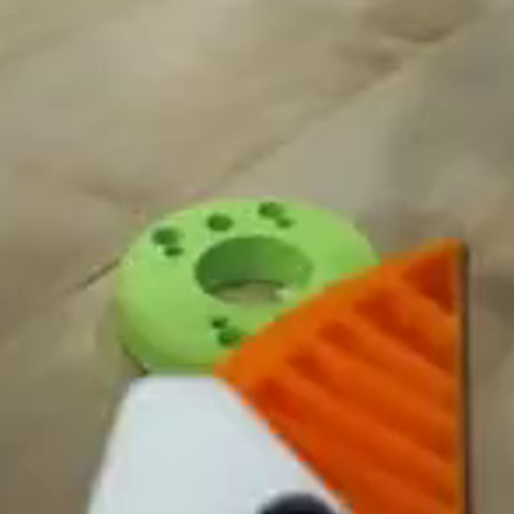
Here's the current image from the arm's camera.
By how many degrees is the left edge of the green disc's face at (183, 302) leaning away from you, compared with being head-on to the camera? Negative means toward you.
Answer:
5
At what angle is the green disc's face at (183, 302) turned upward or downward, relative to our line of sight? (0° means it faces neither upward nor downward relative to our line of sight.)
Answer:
up by 50 degrees
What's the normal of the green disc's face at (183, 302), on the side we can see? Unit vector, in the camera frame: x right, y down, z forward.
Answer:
[-0.02, -0.79, -0.61]
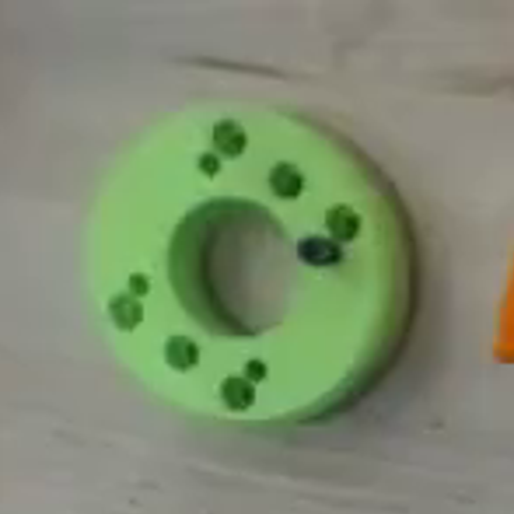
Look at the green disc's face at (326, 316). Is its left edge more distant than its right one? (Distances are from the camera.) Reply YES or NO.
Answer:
YES
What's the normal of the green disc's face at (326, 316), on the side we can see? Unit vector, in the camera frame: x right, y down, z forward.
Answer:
[-0.43, -0.08, -0.90]
